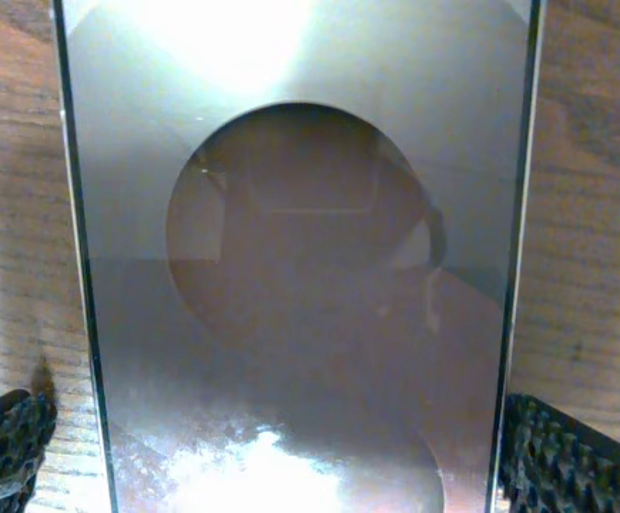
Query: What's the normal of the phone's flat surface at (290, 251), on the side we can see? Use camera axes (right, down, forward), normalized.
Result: (0.09, 0.21, -0.97)
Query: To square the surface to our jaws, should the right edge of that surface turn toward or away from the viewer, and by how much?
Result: turn it toward the viewer by 1°
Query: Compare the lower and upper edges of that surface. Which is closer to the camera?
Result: the upper edge
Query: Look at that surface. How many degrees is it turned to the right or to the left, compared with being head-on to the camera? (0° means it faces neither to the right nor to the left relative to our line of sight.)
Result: to the right by 3°
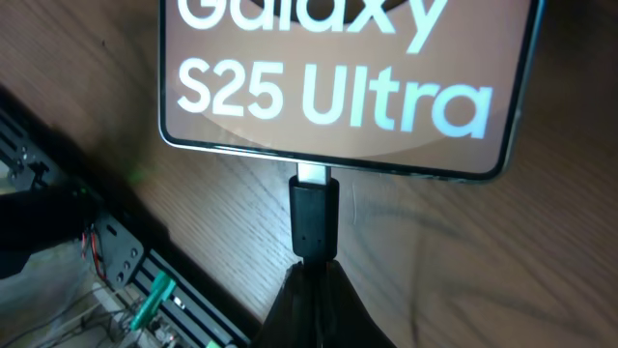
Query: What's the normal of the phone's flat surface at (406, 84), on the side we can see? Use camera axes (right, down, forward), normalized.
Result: (-0.19, 0.23, -0.95)
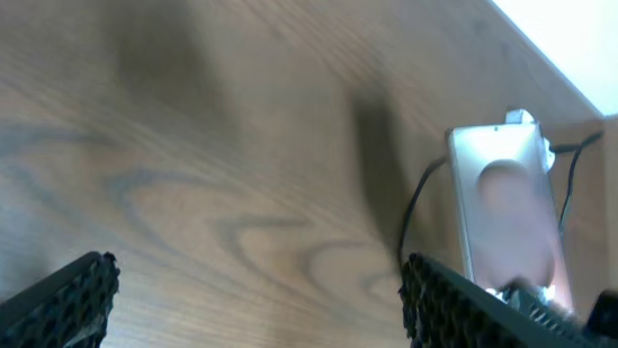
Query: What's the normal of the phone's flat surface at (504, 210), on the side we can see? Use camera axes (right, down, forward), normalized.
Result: (0.16, -0.09, -0.98)
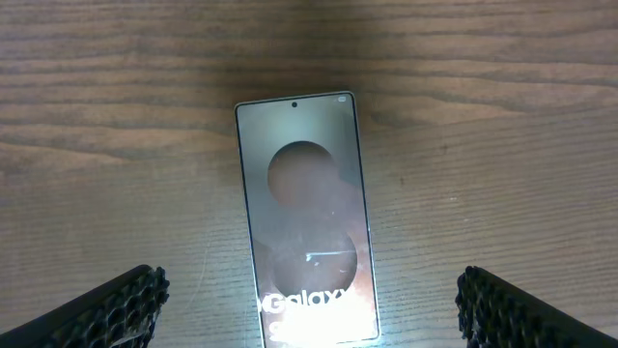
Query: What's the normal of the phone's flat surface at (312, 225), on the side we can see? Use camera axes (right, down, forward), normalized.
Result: (0.03, 0.03, -1.00)
